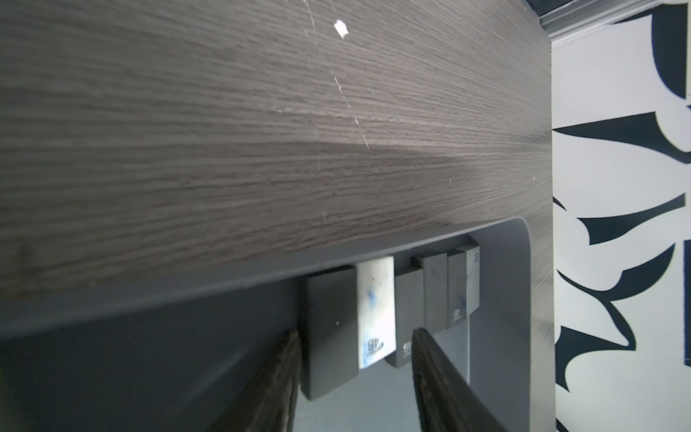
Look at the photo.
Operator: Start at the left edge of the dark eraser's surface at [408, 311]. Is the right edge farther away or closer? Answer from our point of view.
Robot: Farther away.
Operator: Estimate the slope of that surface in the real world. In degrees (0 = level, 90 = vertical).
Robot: 2°.
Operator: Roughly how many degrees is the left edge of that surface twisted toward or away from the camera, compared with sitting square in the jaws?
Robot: 38° toward the camera.
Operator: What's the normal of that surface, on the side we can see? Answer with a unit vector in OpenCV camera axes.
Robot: (0.59, 0.04, -0.80)
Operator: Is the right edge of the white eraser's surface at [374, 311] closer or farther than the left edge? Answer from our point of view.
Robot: Farther.
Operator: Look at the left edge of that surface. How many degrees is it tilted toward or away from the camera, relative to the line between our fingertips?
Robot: 37° toward the camera.
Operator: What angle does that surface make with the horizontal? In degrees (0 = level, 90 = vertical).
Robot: 3°.
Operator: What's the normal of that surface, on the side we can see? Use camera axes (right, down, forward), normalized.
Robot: (0.58, 0.04, -0.81)
